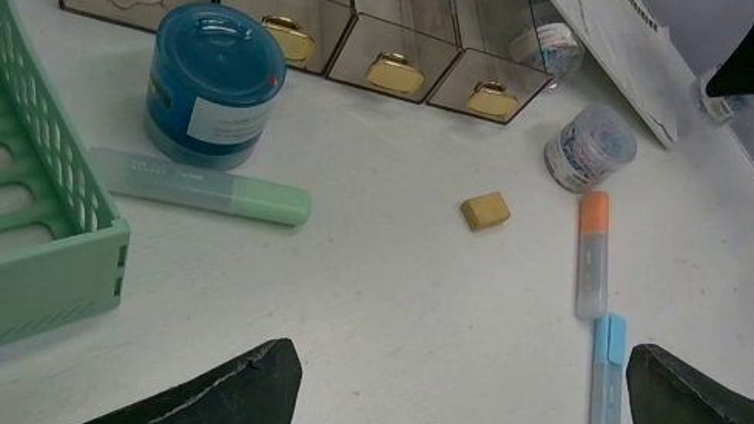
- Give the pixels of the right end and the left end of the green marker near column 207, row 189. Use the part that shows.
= column 310, row 210 and column 89, row 166
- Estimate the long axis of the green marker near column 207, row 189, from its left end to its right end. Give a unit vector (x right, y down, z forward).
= x=0.94, y=0.19, z=0.28
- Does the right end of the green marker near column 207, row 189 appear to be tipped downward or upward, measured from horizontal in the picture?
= down
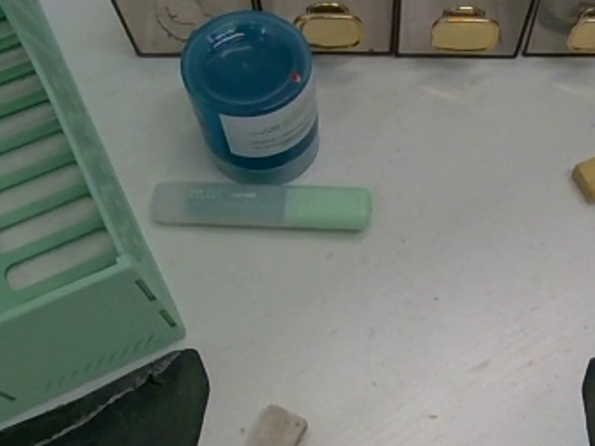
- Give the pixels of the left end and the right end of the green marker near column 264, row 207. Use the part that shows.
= column 151, row 202 and column 370, row 211
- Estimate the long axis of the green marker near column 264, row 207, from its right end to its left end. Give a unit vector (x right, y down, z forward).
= x=-0.98, y=-0.03, z=0.19
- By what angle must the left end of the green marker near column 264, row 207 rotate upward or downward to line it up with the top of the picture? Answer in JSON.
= {"turn": "down", "degrees": 2}
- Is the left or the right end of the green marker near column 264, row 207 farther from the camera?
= left
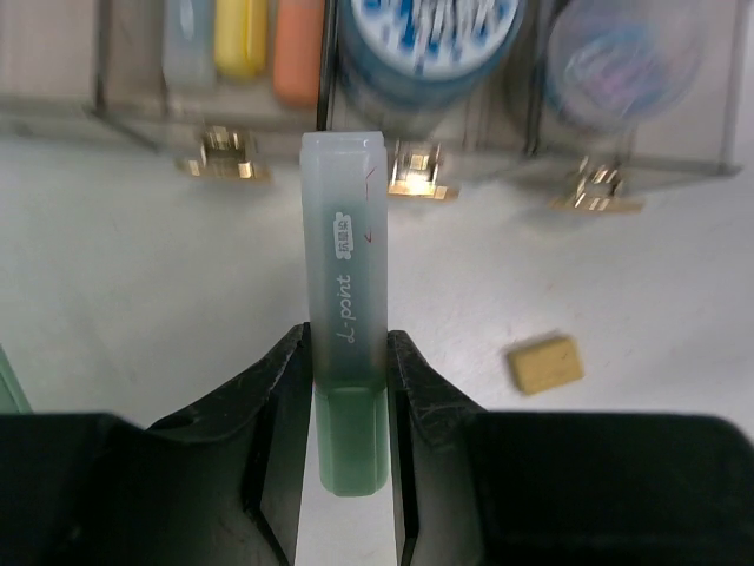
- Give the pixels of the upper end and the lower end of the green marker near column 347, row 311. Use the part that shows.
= column 341, row 132 and column 354, row 495
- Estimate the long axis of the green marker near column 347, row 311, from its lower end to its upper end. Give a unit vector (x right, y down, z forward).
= x=-0.02, y=-0.96, z=-0.28
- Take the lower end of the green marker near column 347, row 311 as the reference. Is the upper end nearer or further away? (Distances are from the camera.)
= nearer
